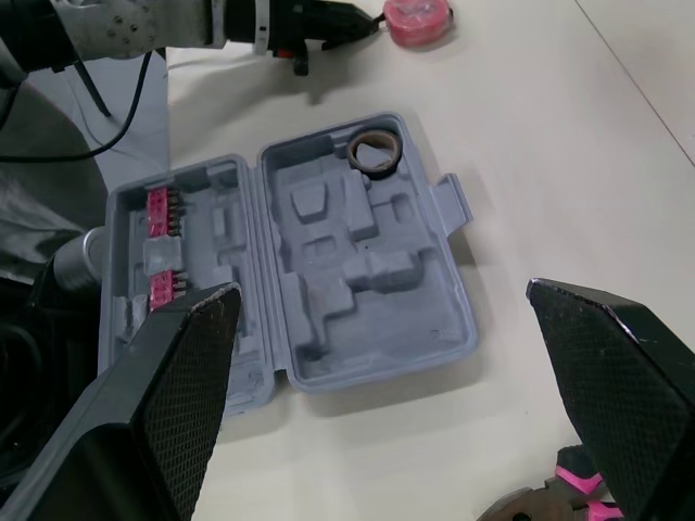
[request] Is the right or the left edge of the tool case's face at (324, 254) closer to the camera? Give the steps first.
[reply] Normal (right, down, forward): [-0.14, -0.40, -0.91]
Result: Right.
